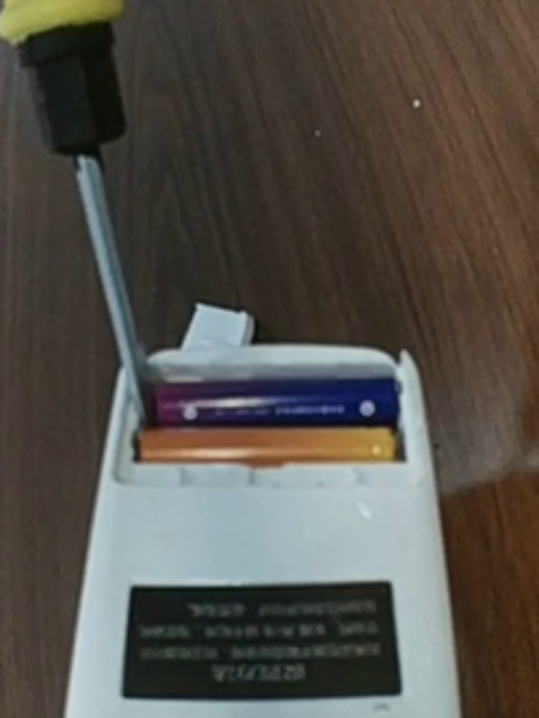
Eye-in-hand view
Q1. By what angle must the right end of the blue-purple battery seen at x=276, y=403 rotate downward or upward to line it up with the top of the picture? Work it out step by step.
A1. Ends: right x=397, y=401; left x=155, y=405
Result: turn it 1 degree downward

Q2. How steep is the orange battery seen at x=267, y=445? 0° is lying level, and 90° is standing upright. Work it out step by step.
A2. Ends: left x=139, y=445; right x=395, y=446
Axis, right to left (right, down, forward): (-1.00, 0.00, 0.01)
Up: (-0.60, -0.29, -0.75)
Result: 37 degrees

